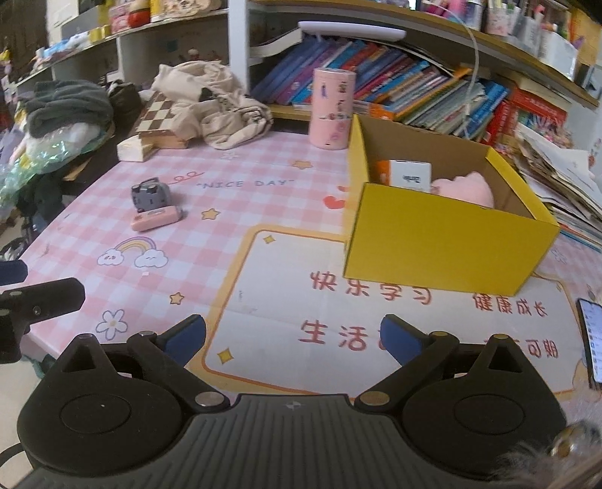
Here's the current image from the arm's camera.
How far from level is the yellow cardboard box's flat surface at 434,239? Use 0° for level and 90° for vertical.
89 degrees
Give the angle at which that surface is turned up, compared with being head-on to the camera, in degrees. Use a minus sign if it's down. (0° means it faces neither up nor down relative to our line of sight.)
-43
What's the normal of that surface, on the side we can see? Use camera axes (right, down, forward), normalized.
x=-0.13, y=0.68, z=-0.72
